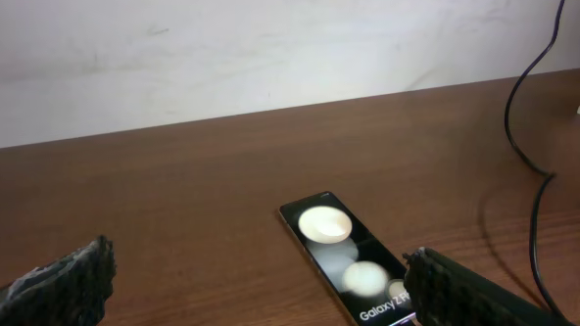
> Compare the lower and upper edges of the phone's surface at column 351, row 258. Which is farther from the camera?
upper
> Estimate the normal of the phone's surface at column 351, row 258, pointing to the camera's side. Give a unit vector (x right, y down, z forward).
x=-0.03, y=-0.84, z=-0.54
